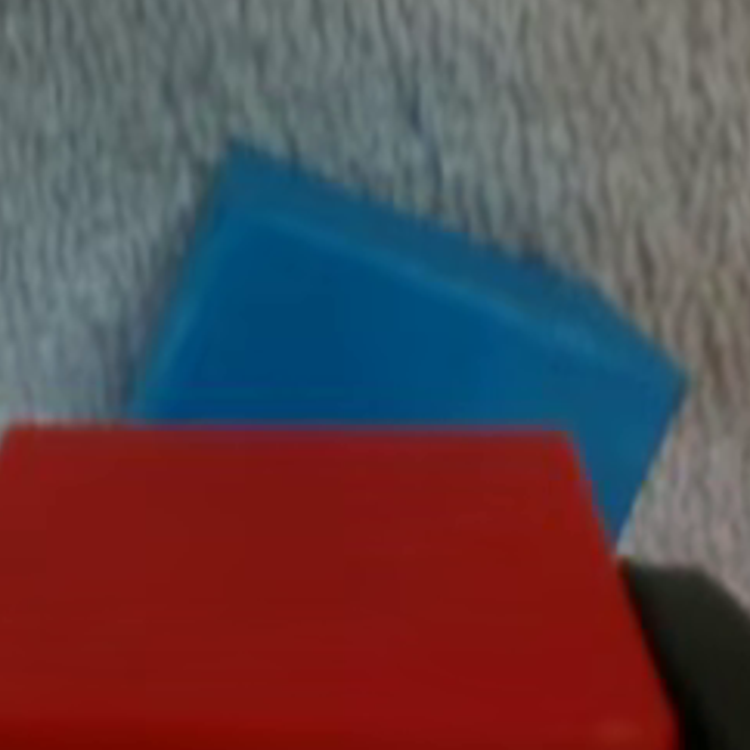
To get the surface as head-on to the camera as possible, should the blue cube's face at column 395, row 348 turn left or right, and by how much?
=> Turn it left by 4 degrees.
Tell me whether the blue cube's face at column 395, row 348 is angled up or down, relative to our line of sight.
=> Down.
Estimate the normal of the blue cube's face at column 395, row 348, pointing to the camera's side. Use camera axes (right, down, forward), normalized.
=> [0.05, 0.28, -0.96]
